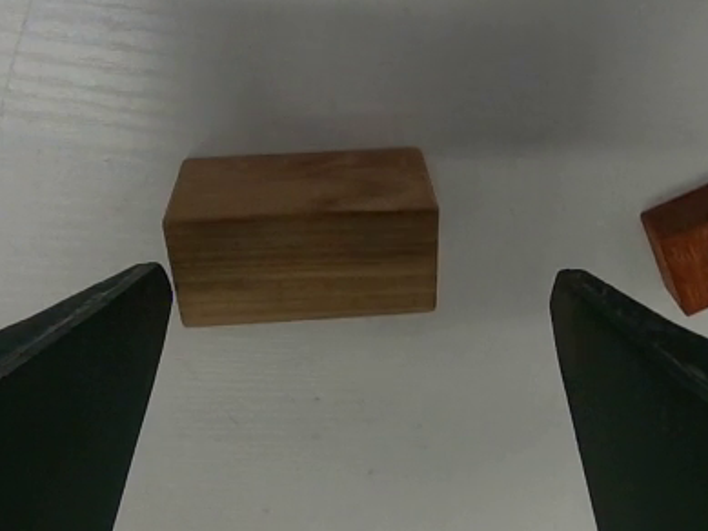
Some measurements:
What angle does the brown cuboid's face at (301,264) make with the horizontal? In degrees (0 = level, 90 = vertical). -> 1°
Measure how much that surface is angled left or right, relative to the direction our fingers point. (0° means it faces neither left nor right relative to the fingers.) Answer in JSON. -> {"direction": "right", "degrees": 5}
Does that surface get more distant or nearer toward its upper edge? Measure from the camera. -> nearer
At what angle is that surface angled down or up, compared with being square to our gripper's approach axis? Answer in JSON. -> {"direction": "up", "degrees": 21}
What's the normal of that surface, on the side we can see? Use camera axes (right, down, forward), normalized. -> [0.04, 0.57, -0.82]
